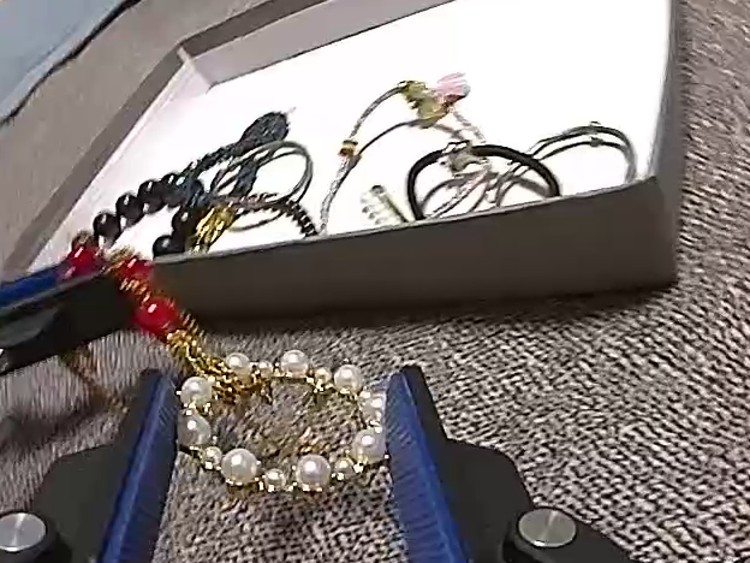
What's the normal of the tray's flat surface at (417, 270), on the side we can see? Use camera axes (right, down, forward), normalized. x=-0.30, y=0.78, z=-0.55
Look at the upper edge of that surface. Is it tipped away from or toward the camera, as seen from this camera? toward the camera
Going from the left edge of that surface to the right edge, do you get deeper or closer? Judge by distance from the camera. closer
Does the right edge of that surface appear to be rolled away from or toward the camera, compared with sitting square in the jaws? toward the camera
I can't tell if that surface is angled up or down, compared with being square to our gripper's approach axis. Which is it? down
